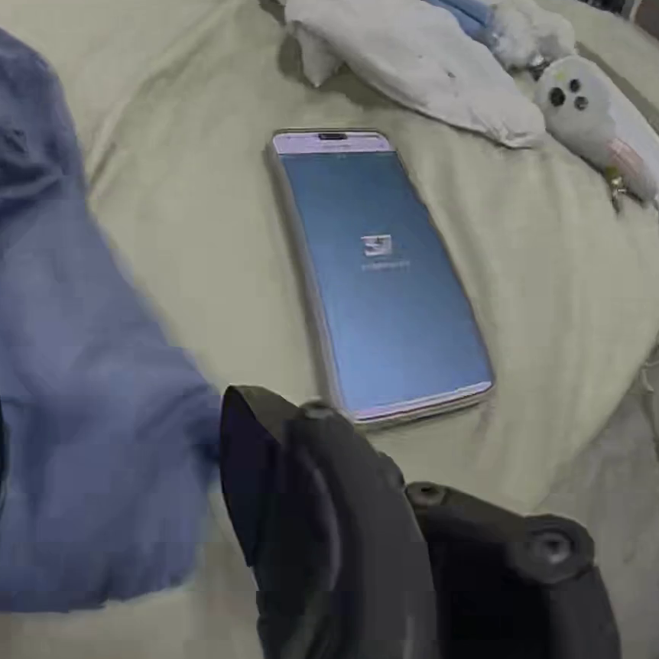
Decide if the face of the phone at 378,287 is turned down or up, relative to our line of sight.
Up.
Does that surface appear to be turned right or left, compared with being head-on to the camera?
Right.
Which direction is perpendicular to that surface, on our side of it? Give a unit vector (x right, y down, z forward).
[0.31, -0.43, -0.85]
